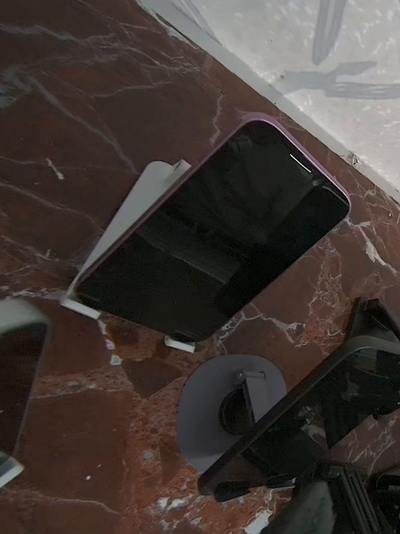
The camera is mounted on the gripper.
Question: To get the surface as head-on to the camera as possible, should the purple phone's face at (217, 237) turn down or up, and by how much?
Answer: Turn it 34 degrees up.

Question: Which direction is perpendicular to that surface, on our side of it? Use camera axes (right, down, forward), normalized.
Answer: (-0.09, 0.61, -0.78)

